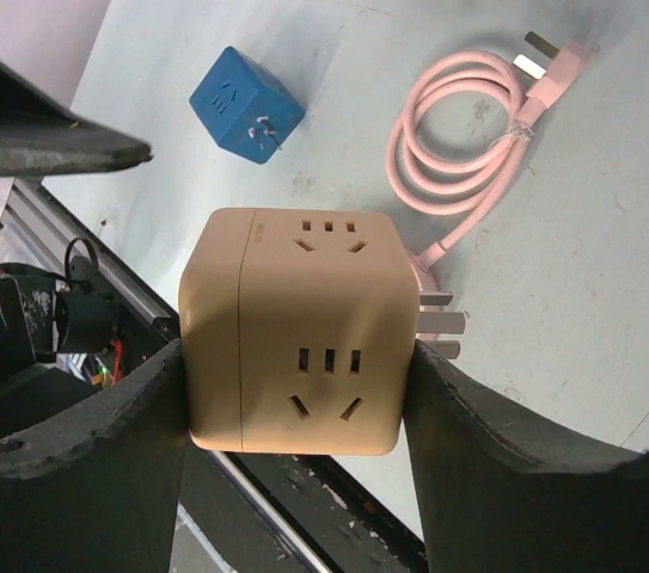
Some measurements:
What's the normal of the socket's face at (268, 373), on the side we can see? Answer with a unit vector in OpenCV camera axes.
(0.03, 0.40, -0.91)
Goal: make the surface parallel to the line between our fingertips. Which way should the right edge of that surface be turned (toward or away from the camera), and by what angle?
0 degrees.
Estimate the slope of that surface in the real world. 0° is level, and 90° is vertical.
45 degrees.
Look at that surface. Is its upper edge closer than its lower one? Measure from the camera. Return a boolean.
True
